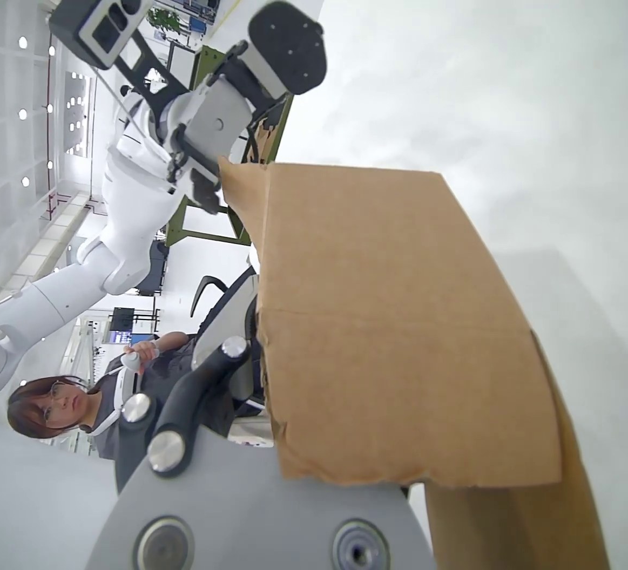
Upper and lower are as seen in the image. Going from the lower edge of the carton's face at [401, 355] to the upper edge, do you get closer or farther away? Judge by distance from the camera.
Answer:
farther away
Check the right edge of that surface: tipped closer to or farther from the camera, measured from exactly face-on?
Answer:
farther
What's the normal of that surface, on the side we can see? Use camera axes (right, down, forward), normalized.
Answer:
(0.12, -0.54, -0.84)
